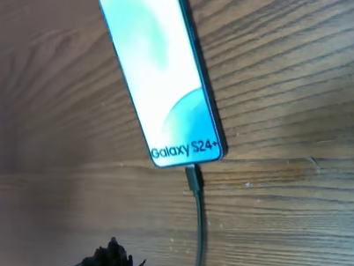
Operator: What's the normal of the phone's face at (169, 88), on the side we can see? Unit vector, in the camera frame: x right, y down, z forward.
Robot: [-0.64, 0.23, -0.73]
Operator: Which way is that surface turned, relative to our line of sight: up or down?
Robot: down
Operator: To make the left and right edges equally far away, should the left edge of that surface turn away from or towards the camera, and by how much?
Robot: turn it 41 deg towards the camera
